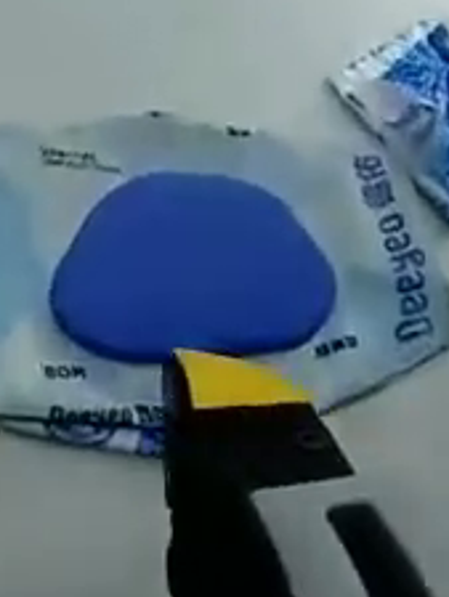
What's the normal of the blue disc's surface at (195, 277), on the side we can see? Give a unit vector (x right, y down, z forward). [0.40, -0.29, -0.87]
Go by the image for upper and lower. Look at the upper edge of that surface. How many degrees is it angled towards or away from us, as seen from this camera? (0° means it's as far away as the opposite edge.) 20 degrees away
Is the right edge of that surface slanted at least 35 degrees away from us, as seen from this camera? No
